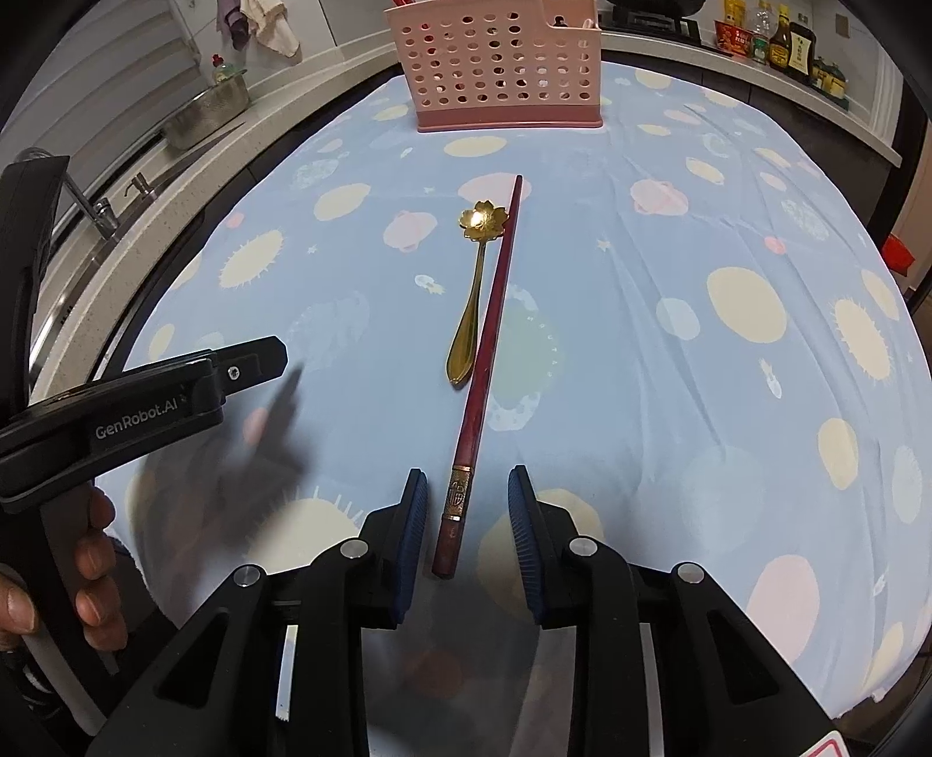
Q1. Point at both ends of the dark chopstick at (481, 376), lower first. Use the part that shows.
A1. (440, 578) and (520, 175)

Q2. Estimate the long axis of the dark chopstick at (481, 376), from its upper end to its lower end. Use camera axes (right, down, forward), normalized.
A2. x=-0.19, y=0.86, z=-0.48

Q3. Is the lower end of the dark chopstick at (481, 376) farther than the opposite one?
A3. no

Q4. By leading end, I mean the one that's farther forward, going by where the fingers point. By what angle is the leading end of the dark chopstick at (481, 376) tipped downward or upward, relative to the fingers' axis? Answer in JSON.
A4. {"direction": "up", "degrees": 48}

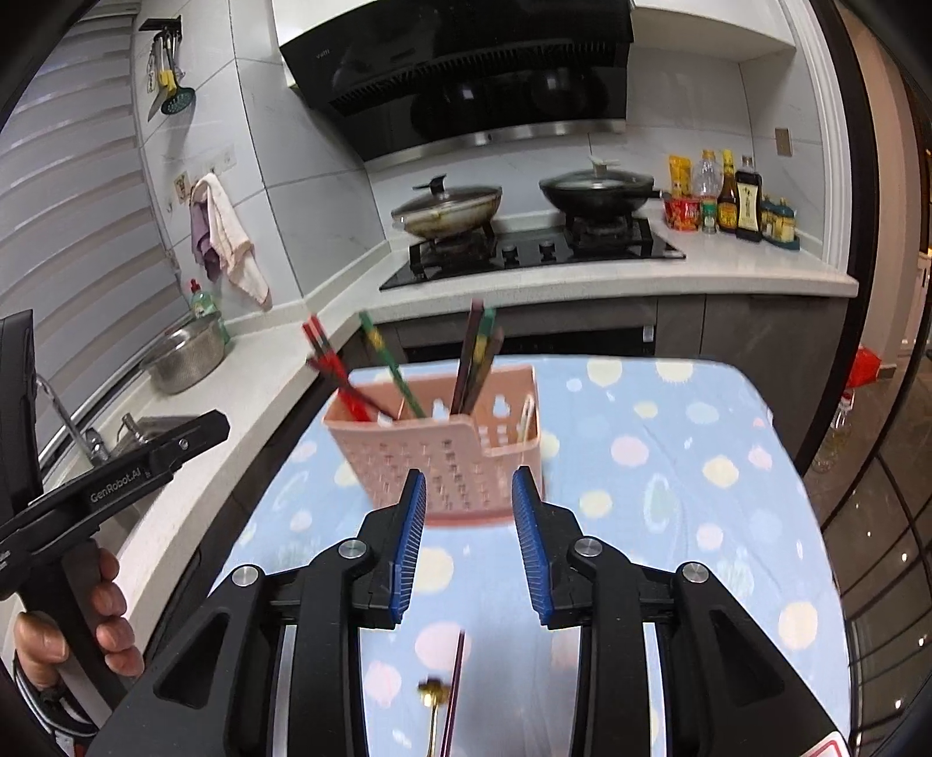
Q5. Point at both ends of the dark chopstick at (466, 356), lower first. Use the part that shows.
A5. (454, 415) and (478, 298)

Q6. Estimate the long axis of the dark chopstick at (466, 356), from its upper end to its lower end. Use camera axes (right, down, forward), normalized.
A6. x=-0.16, y=0.75, z=0.65

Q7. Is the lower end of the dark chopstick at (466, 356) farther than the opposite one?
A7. yes

